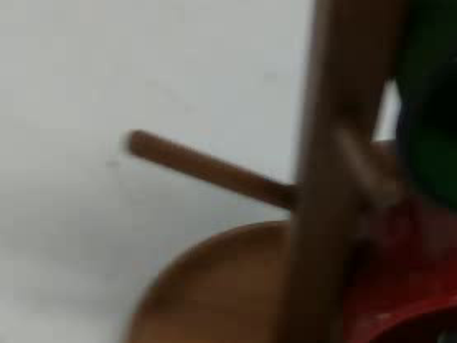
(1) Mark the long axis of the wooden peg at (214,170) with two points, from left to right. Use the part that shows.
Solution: (127,137) and (296,202)
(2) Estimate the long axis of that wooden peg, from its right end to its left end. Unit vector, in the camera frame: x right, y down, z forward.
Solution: [-0.84, -0.33, -0.43]
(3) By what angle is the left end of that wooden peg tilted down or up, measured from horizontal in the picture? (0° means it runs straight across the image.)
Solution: 21 degrees up
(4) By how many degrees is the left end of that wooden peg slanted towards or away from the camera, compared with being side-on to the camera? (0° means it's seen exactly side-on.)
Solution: 25 degrees towards
